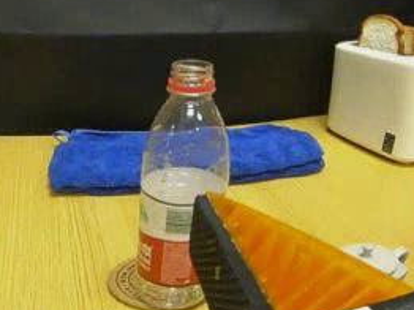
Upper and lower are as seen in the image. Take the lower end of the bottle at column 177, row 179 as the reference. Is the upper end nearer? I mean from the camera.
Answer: yes
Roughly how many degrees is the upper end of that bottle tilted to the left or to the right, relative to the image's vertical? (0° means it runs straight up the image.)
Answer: 11° to the right
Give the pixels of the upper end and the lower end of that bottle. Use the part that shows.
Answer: column 197, row 60 and column 151, row 297
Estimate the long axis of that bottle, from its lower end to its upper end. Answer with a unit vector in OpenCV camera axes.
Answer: [0.14, -0.94, -0.31]
